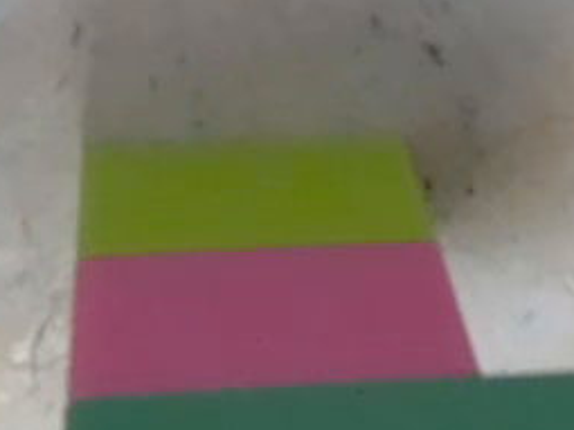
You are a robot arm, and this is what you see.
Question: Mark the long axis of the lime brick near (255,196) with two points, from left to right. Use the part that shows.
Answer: (78,206) and (431,186)

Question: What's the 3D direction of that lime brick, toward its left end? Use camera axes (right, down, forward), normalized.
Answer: x=-0.99, y=0.06, z=-0.12

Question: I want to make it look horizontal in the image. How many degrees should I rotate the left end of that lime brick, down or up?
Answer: Turn it 3 degrees up

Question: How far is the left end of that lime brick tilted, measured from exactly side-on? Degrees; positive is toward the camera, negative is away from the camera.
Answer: 6

